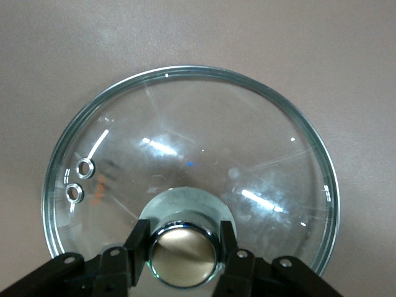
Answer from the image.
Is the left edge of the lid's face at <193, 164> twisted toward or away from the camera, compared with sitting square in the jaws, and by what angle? 0 degrees
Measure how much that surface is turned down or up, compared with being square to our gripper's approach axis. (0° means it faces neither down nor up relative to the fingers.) 2 degrees down
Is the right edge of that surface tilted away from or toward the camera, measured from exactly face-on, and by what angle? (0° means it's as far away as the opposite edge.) 2 degrees toward the camera
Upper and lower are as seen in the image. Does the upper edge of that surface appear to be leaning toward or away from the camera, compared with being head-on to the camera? Toward the camera
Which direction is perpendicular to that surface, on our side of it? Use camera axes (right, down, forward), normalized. (-0.01, 0.12, -0.99)
